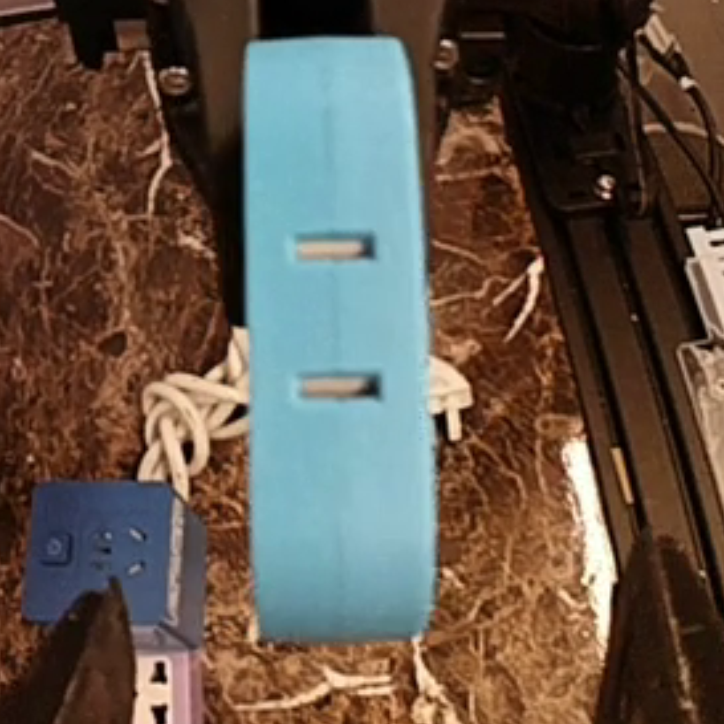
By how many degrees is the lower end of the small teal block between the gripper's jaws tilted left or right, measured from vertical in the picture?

0°

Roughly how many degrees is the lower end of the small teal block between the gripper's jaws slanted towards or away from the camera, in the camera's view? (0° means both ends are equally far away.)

7° towards

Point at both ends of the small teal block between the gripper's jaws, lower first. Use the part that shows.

<338, 641> and <339, 37>

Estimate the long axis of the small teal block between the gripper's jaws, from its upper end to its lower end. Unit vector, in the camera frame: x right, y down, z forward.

(0.00, 1.00, -0.08)

